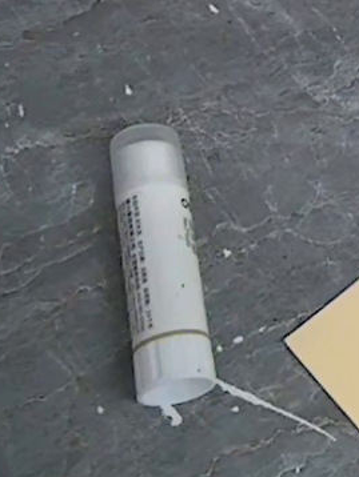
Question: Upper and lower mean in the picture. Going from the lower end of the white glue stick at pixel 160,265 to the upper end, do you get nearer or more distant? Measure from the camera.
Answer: More distant.

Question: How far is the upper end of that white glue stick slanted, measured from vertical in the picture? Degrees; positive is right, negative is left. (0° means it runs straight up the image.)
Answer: -7

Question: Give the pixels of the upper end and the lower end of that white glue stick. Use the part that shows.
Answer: 143,124 and 176,408

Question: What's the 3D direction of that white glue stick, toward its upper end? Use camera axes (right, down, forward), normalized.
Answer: [-0.12, -0.89, 0.44]

